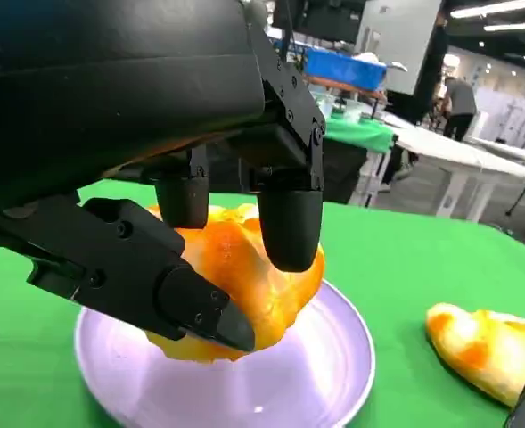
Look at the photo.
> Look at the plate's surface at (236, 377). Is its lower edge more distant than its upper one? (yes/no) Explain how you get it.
Normal (right, down, forward): [0.18, -0.90, -0.39]
Result: no
